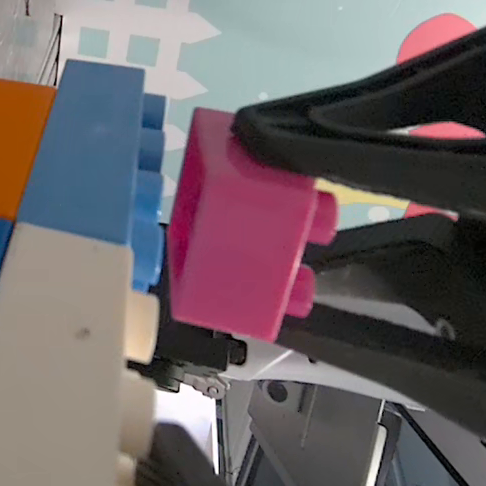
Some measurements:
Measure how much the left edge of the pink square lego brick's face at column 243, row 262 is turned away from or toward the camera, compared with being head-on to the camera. toward by 7 degrees
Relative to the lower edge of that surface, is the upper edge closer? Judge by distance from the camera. yep
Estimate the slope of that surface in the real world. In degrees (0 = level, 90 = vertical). 89 degrees
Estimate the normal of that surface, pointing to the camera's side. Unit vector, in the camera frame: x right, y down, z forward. [0.11, 0.44, -0.89]
